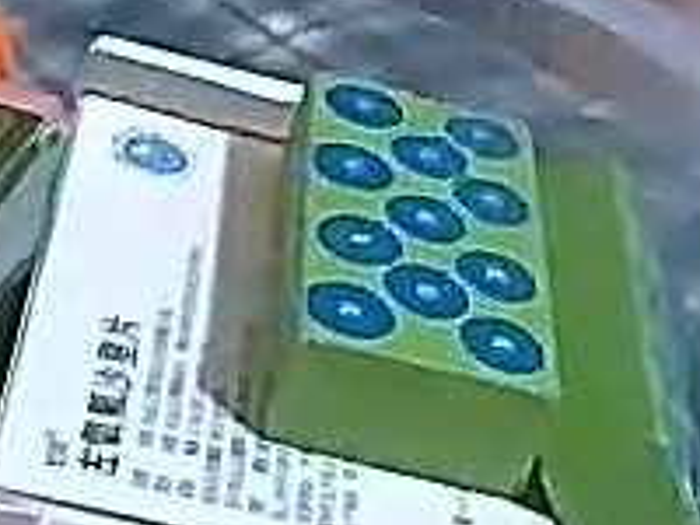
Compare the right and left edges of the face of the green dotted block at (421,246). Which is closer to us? Left.
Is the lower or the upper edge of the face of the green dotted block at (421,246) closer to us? Lower.
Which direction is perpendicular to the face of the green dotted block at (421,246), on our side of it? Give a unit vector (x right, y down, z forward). [0.27, -0.80, -0.53]
